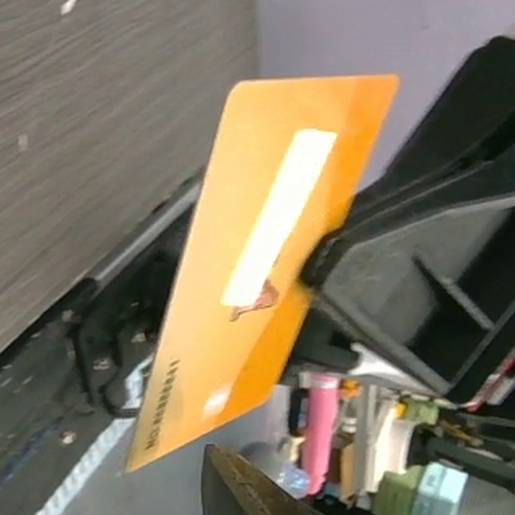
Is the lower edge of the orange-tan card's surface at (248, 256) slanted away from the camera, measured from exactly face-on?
Yes
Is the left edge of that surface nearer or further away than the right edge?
Nearer
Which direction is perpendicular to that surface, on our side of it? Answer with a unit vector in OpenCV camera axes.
x=0.73, y=0.47, z=-0.50
